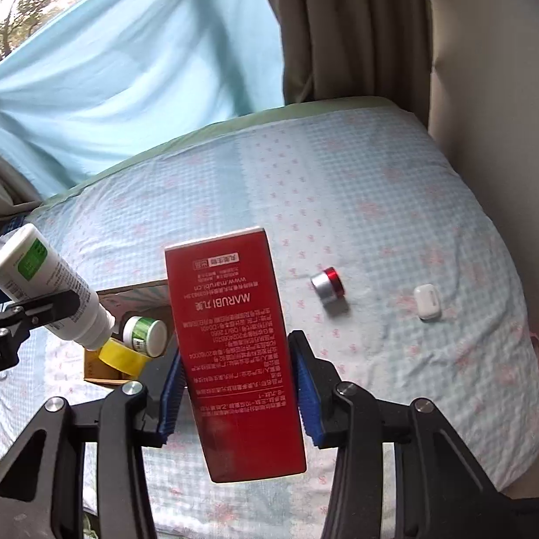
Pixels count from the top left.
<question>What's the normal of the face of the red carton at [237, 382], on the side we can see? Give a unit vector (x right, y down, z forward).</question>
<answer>(0.00, -0.13, -0.99)</answer>
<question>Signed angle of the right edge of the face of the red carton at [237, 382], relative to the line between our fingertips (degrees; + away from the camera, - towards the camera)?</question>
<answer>-7</answer>
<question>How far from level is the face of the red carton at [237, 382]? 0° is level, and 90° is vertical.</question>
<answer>20°</answer>
